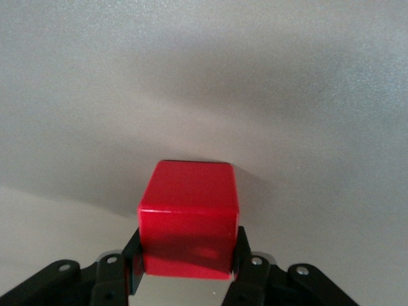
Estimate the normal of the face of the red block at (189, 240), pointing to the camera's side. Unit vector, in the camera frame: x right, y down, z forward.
(-0.04, 0.37, -0.93)

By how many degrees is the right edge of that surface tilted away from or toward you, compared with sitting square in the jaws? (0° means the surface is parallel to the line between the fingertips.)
2 degrees toward.

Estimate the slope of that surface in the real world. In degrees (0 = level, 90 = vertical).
4 degrees.

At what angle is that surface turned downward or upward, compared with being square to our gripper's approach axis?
17 degrees down.

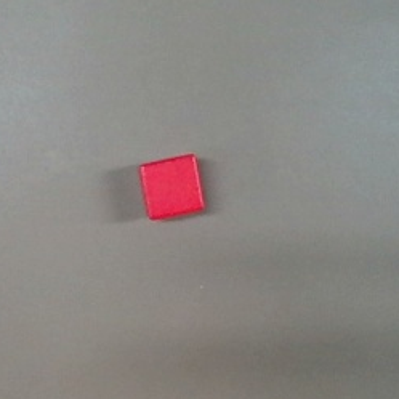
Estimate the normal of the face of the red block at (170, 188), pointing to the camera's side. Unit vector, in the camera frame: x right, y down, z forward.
(0.11, -0.02, -0.99)

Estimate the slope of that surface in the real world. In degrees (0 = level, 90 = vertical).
4 degrees.

